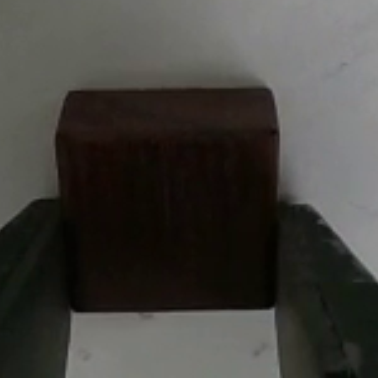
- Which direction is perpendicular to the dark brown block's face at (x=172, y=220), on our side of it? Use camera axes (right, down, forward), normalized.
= x=0.00, y=0.49, z=-0.87
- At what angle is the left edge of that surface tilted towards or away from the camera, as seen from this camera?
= away from the camera by 1 degree
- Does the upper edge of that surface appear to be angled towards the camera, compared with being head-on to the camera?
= yep
